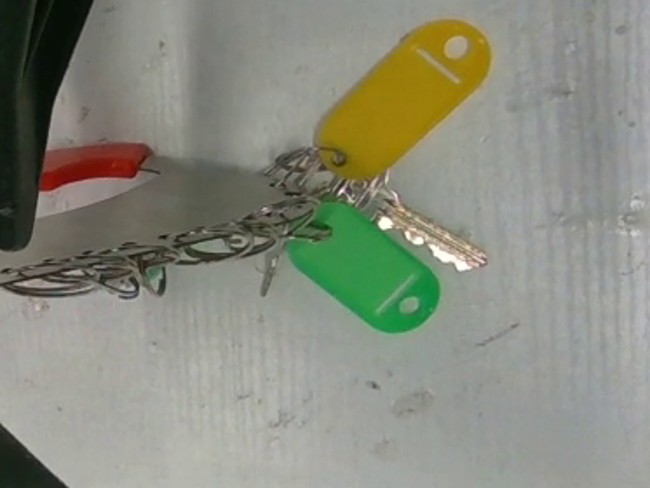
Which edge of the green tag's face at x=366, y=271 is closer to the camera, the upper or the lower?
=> The upper edge.
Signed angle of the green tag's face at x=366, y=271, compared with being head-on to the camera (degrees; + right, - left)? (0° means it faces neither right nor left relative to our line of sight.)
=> 7
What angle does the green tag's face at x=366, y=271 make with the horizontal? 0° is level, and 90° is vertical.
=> 6°.
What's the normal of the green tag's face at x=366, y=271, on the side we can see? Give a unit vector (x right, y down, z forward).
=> [0.08, 0.19, -0.98]
